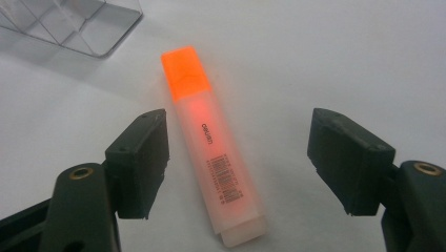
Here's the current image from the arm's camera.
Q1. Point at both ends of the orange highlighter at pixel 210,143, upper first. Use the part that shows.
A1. 174,51 and 247,240

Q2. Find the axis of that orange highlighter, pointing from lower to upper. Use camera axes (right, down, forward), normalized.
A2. x=-0.35, y=-0.82, z=0.44

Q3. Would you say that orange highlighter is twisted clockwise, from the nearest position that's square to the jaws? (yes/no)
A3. no

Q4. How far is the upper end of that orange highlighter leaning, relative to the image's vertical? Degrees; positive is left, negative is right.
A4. 21

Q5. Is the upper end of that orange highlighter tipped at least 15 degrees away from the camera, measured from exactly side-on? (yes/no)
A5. yes

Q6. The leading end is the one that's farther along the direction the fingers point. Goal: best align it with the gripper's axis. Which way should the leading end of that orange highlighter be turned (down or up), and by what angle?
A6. turn it down by 44 degrees

